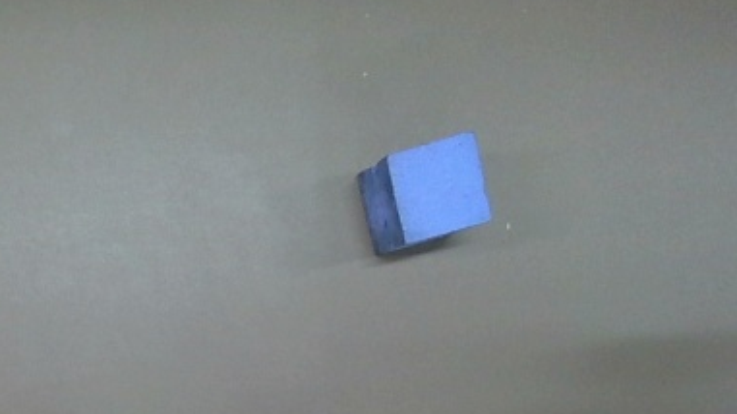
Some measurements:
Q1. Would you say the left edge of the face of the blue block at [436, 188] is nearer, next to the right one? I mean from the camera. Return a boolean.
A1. true

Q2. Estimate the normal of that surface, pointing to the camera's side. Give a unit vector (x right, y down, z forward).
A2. [0.29, -0.13, -0.95]

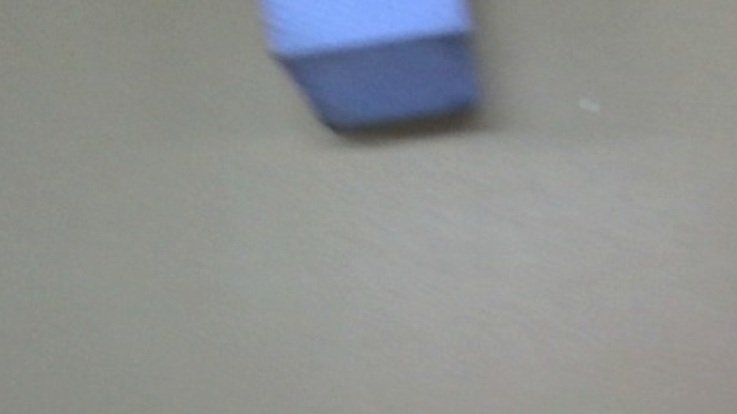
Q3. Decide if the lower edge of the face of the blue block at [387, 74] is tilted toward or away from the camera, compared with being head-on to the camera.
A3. away

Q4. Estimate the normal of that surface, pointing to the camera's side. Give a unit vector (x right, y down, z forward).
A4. [0.14, 0.95, -0.29]

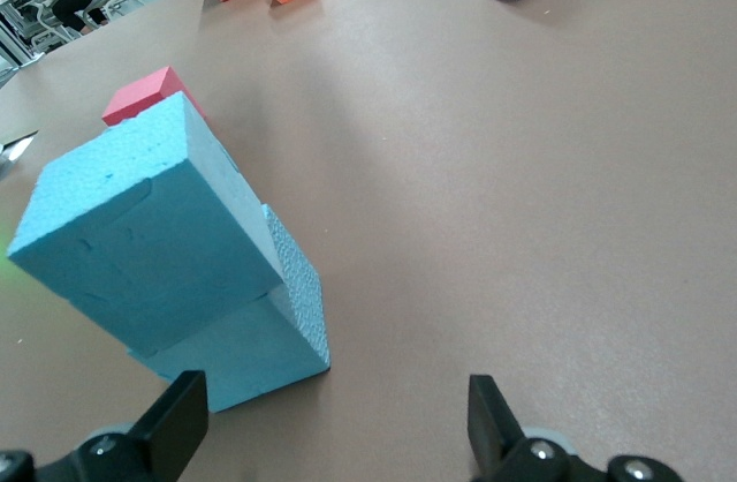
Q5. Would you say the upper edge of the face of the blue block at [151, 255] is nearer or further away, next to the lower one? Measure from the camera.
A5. nearer

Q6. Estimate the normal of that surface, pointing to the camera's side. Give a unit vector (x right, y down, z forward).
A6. [0.31, 0.63, -0.71]

